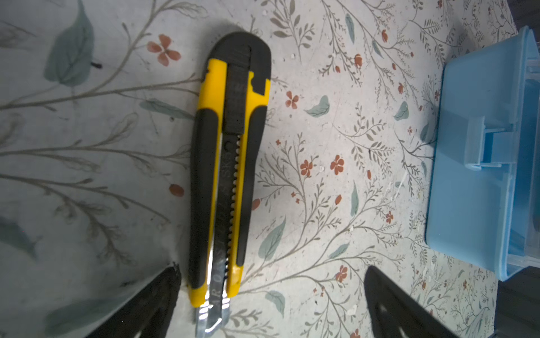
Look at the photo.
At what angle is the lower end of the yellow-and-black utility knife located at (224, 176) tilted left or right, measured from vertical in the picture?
5 deg left.

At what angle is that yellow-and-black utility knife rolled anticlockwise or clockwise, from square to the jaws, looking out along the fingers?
7 deg clockwise.

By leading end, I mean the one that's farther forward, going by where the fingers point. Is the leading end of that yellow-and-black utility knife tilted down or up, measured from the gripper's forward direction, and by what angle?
67 deg up.

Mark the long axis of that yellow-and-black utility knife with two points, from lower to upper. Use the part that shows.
(209, 336) and (237, 30)

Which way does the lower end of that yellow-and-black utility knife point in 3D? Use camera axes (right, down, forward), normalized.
(-0.12, 0.99, 0.07)

